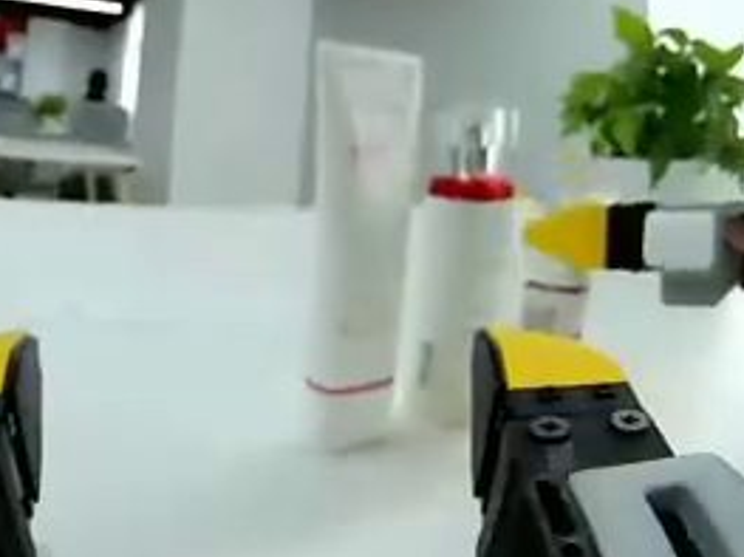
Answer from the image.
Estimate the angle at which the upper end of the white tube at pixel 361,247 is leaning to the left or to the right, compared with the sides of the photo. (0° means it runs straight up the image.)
5 deg right
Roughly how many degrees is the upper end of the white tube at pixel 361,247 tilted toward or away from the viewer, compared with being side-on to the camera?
9 deg toward
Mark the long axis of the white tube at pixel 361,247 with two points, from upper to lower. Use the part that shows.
372,44 and 339,448
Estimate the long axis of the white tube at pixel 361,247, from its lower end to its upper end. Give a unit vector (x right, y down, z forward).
(0.07, -0.98, -0.19)
